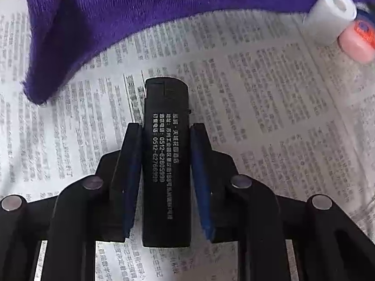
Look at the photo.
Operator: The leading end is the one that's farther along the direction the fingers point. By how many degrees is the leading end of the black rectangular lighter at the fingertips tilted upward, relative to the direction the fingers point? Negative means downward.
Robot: 47
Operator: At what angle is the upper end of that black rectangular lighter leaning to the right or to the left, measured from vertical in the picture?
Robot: to the left by 1 deg
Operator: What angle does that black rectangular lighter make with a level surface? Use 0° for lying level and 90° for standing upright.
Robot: 2 deg
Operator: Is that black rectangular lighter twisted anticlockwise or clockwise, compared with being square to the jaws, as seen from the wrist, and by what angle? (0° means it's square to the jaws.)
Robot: anticlockwise by 1 deg
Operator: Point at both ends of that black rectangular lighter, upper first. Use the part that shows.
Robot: (164, 76) and (167, 248)
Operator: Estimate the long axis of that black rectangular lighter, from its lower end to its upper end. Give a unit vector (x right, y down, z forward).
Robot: x=-0.04, y=-0.98, z=0.18
